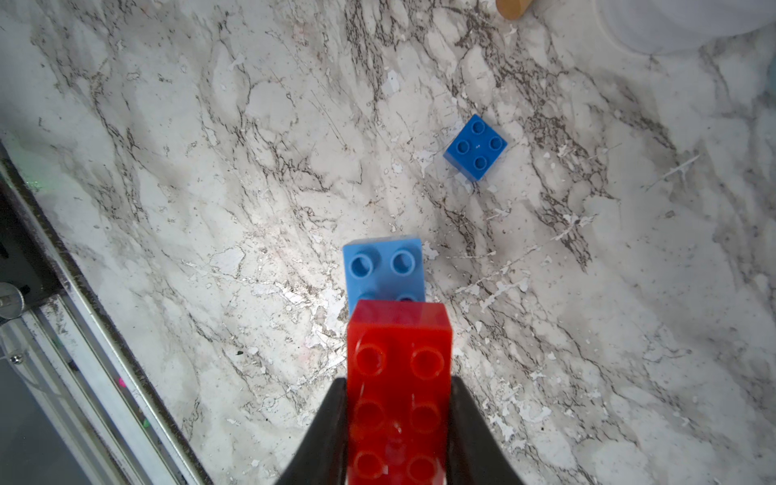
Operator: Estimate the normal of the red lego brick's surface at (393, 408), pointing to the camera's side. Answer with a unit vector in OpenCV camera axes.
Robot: (-0.02, 0.03, -1.00)
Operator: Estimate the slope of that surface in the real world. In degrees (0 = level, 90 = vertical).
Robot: 5°
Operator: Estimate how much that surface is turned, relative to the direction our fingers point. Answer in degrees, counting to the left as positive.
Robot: 1
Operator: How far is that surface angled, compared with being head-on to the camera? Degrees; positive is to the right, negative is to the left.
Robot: 0
